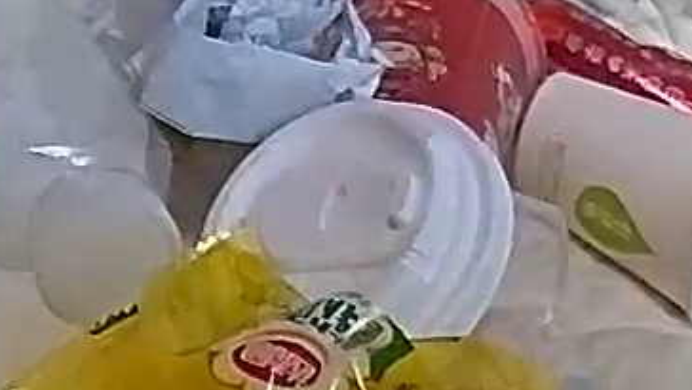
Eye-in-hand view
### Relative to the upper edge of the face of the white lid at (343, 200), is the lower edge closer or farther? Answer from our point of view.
closer

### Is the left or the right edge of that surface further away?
left

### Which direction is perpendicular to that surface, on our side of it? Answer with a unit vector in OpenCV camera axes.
[-0.44, -0.58, -0.69]

